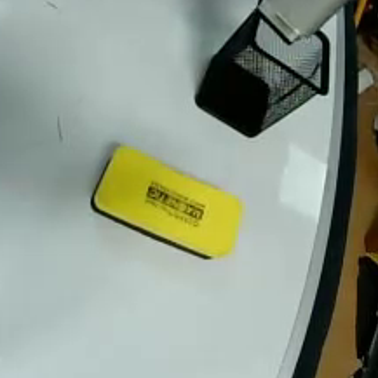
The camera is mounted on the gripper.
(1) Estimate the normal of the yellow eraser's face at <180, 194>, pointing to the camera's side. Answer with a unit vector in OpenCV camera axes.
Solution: x=0.37, y=-0.27, z=-0.89
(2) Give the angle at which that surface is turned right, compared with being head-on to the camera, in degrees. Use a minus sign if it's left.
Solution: 21
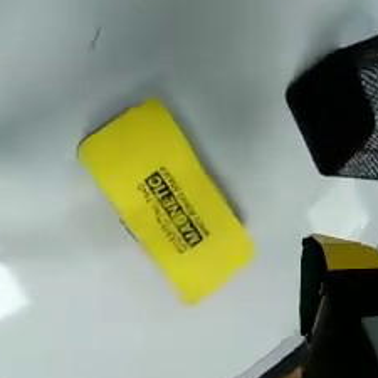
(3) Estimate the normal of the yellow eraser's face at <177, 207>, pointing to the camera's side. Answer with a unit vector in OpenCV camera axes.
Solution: x=0.33, y=0.08, z=-0.94
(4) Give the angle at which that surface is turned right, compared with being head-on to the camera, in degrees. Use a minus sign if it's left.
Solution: 18
